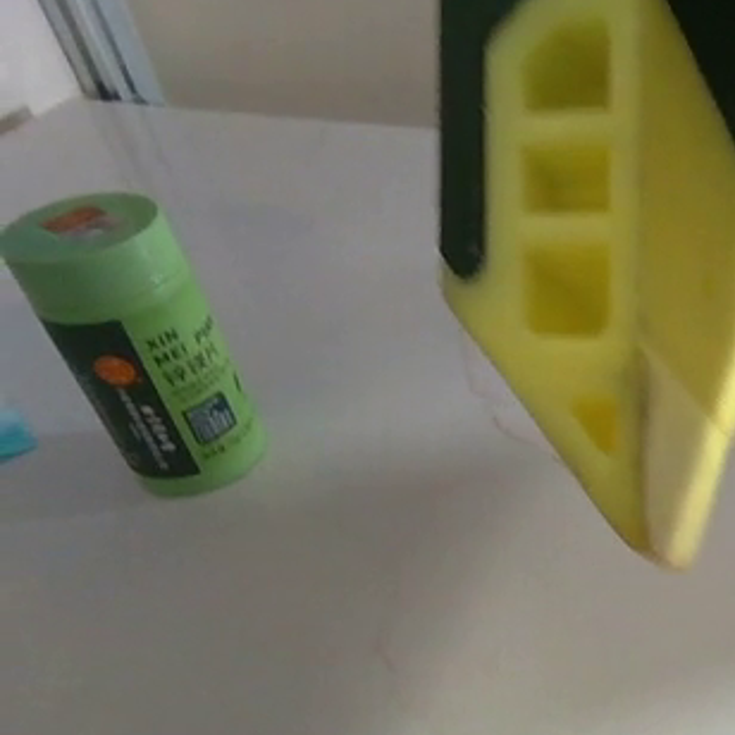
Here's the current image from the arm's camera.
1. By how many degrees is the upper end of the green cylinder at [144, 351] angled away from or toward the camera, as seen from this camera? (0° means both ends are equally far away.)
toward by 28°
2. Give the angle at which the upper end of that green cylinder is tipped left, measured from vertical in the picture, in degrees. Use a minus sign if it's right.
27
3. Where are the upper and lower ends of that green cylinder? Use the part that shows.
[68, 199] and [213, 489]
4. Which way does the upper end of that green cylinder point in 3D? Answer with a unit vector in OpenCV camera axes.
(-0.24, -0.82, -0.52)
